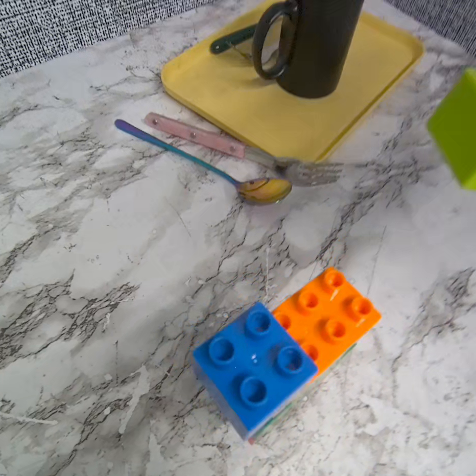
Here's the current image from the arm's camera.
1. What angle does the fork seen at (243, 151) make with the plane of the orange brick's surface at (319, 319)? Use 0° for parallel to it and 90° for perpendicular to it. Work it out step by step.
Ends: right (336, 185); left (145, 116)
Axis, left to right (right, down, forward): x=0.94, y=0.33, z=-0.10
Other normal: x=0.17, y=-0.59, z=-0.79
Result: 3°
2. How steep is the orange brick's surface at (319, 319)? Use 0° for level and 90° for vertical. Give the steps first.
Normal (right, down, forward): x=0.17, y=-0.59, z=-0.79
Up: x=0.10, y=-0.60, z=-0.79
Result: 4°
